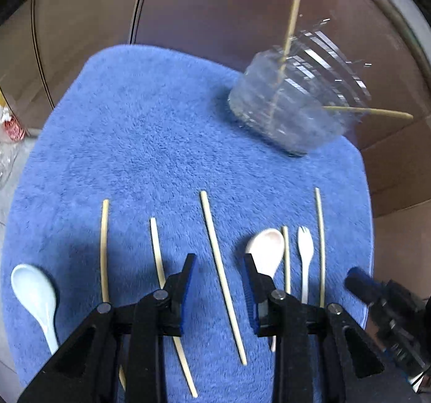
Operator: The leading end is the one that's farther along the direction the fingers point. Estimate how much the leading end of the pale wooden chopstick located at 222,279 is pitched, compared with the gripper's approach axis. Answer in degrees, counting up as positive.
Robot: 66
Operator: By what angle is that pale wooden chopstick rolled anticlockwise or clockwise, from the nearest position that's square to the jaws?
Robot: 15 degrees anticlockwise
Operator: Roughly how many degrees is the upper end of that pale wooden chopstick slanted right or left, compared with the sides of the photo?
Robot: 14 degrees left
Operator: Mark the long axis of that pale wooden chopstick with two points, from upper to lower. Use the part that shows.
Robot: 202,190 and 245,365
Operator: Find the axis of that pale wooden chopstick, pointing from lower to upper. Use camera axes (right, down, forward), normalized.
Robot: (-0.22, -0.96, 0.18)
